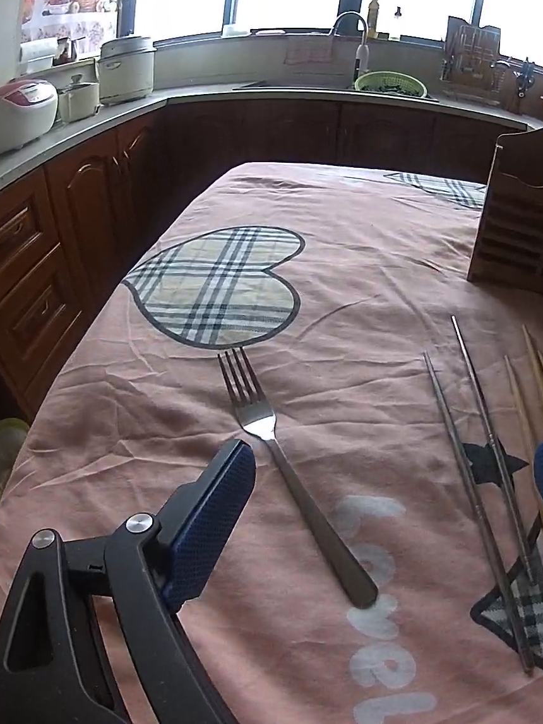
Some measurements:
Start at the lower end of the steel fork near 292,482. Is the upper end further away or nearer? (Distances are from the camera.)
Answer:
Further away
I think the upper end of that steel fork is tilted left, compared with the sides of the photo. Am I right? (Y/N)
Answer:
Y
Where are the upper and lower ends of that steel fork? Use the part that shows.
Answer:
226,350 and 372,605
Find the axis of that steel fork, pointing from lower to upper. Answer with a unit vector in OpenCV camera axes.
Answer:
(-0.37, -0.63, 0.68)
